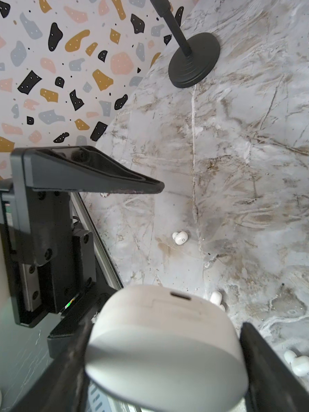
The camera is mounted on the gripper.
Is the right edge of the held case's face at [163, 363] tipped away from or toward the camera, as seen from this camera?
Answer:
Toward
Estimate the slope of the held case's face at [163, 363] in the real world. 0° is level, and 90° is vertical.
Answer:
47°
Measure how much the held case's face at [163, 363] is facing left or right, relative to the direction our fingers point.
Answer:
6° left
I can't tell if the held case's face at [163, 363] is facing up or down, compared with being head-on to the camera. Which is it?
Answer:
Down
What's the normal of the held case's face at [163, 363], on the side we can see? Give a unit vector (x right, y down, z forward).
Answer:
(-0.13, 0.30, -0.95)
